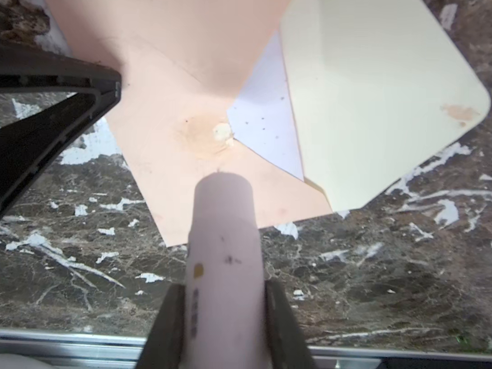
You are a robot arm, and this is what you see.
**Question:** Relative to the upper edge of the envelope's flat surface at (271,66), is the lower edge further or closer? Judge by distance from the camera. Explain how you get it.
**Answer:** Normal (right, down, forward): [0.08, 0.72, -0.69]
Result: further

